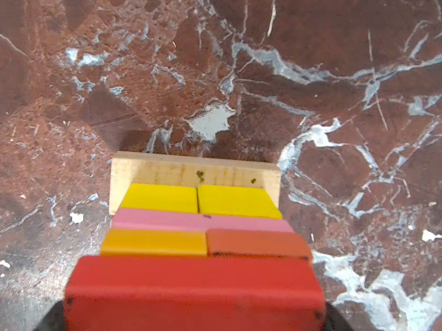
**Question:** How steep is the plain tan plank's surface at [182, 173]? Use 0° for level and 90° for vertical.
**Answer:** 3°.

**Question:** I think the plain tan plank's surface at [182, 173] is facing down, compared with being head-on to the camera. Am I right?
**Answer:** Yes.

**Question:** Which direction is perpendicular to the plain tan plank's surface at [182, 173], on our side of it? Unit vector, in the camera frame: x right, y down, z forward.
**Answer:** [0.09, 0.19, -0.98]

